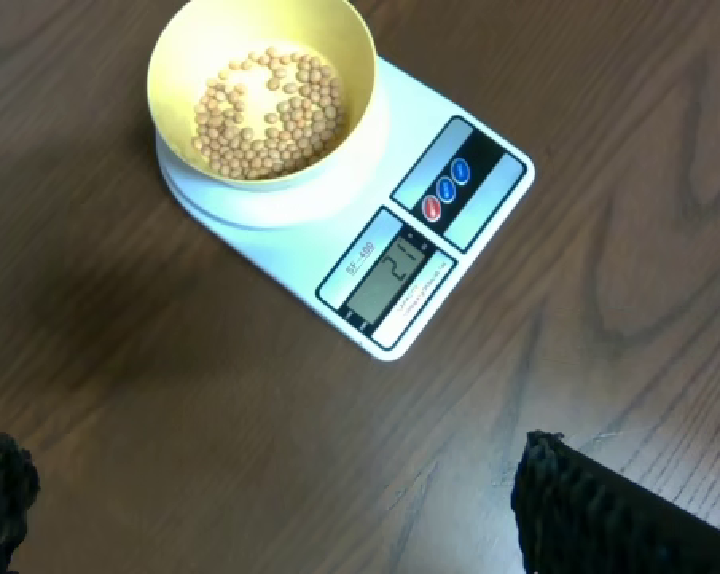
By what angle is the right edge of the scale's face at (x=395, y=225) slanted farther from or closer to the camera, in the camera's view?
10 degrees farther from the camera.
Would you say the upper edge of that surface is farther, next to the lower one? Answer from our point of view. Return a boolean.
True
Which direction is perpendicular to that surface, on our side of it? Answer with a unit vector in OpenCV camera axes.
x=0.11, y=-0.15, z=-0.98
